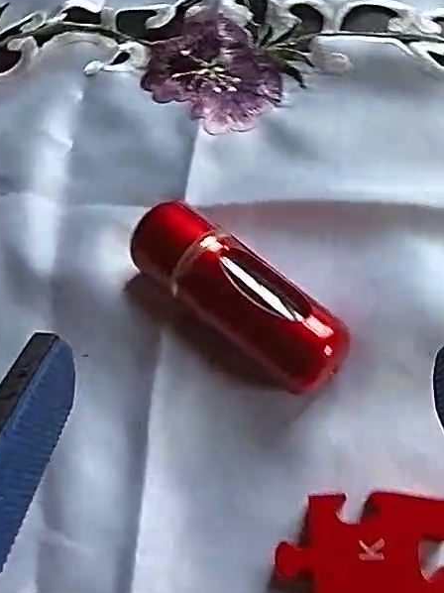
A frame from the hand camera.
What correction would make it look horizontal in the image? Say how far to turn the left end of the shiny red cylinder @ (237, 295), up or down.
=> turn it down by 39 deg
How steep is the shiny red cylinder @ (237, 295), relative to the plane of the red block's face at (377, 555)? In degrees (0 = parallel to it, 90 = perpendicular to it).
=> 4 deg
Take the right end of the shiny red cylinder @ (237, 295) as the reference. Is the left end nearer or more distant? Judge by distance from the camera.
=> more distant
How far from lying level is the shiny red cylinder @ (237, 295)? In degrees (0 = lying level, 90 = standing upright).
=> 4 deg
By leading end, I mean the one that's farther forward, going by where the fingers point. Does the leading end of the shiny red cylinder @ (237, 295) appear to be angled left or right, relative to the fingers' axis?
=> left
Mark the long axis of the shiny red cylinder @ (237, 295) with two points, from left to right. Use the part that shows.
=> (143, 216) and (333, 372)
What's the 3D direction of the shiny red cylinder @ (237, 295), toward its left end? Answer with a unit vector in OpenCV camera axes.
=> x=-0.73, y=-0.61, z=0.31
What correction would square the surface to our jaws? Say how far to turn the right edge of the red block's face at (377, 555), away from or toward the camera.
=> turn it away from the camera by 7 deg
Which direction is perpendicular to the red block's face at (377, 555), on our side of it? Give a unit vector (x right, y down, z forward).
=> x=-0.16, y=-0.38, z=-0.91
